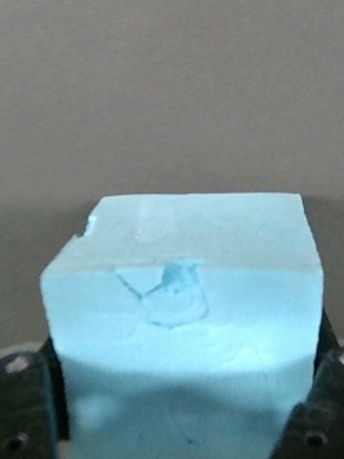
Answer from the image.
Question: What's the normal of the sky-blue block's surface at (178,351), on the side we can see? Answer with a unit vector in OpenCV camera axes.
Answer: x=-0.09, y=0.39, z=-0.92

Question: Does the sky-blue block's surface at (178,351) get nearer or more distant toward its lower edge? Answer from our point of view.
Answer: more distant

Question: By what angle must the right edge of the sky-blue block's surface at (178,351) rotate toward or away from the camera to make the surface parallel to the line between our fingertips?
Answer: turn it toward the camera by 1°

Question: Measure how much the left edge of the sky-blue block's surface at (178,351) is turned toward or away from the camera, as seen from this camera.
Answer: away by 5°

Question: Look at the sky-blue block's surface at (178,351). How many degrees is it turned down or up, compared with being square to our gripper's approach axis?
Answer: down by 8°

